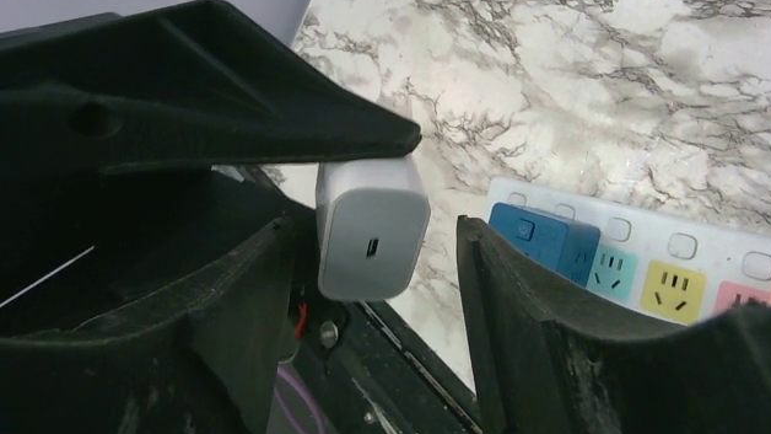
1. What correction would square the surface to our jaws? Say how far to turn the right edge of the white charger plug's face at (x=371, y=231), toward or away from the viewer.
Turn it 8° toward the viewer
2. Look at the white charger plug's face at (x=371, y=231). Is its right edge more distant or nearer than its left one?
More distant
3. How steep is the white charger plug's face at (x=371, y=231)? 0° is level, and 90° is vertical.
65°
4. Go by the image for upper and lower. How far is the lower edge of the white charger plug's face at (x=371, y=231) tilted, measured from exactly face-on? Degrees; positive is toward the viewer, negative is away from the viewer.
-42
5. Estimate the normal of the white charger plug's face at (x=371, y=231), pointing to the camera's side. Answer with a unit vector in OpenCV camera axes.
(0.13, 0.65, -0.75)
